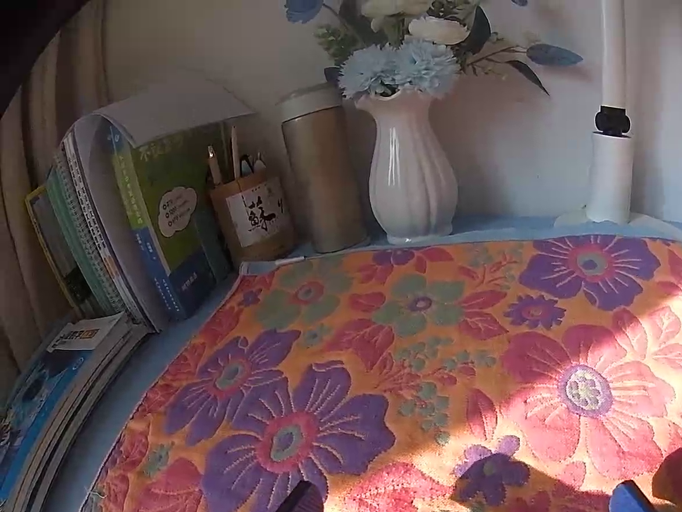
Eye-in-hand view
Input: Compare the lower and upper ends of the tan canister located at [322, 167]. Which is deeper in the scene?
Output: Lower
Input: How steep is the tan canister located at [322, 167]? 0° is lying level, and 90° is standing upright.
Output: 88°
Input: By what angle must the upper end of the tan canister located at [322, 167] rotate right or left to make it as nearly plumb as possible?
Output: Turn it 1° right
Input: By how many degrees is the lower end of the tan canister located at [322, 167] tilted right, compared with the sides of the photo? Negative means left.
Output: 14
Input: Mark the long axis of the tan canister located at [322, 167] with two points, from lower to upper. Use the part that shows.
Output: [344, 249] and [304, 86]
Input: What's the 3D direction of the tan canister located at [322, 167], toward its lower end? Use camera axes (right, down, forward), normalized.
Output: (0.29, 0.88, 0.38)
